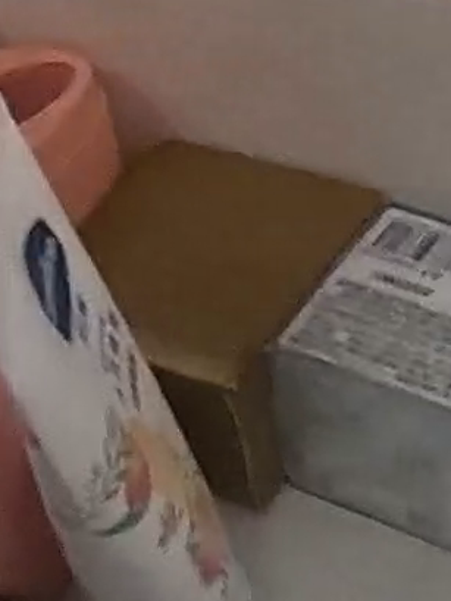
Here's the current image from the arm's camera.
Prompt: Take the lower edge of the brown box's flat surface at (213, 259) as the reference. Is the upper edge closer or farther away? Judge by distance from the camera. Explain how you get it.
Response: Normal (right, down, forward): (-0.21, -0.67, -0.72)
Result: farther away

